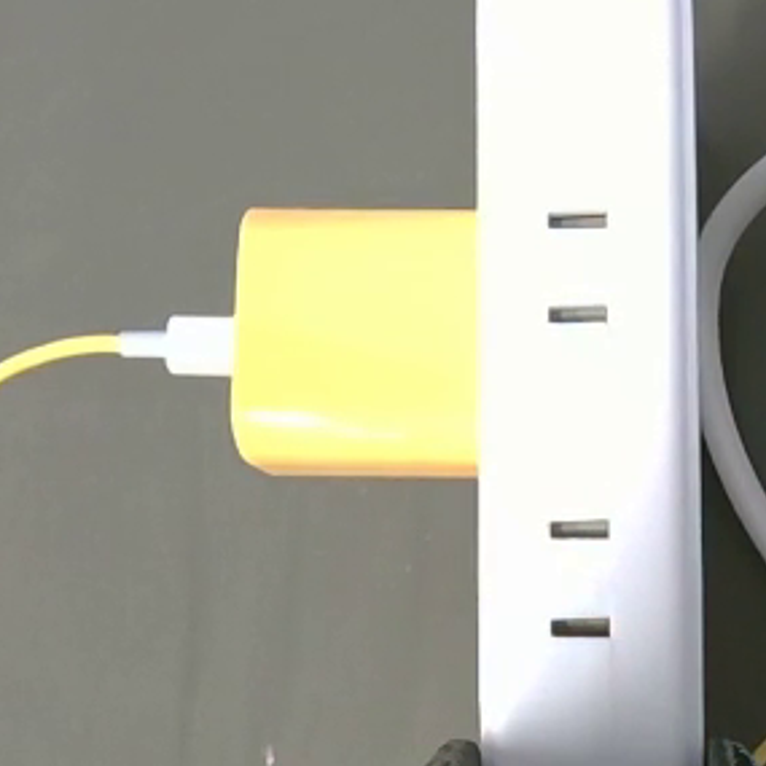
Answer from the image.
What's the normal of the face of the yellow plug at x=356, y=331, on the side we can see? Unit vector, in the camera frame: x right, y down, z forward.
[-0.32, -0.24, -0.92]

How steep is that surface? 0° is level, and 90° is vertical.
32°

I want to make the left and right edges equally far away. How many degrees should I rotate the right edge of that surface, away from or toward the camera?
turn it 21° away from the camera

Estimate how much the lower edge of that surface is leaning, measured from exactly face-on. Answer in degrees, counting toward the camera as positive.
17

